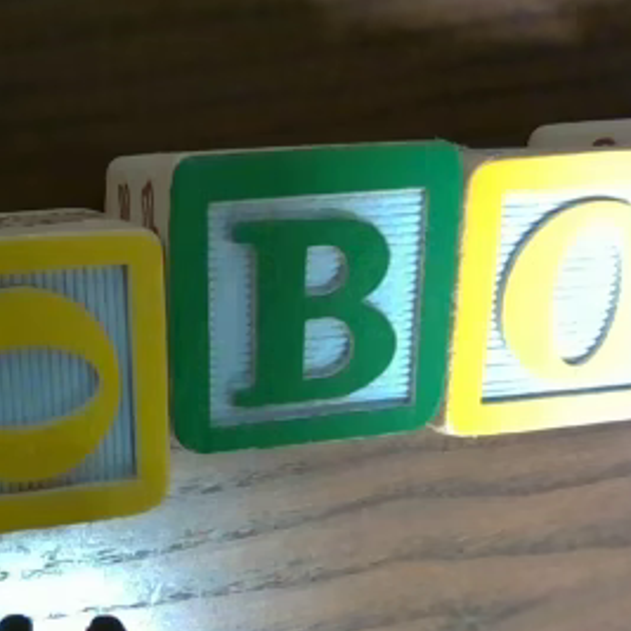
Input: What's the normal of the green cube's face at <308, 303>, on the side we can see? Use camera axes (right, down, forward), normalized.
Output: [0.44, 0.20, -0.87]
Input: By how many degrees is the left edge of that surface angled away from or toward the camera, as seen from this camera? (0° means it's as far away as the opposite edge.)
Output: toward the camera by 26 deg
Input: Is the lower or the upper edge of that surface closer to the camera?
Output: the upper edge
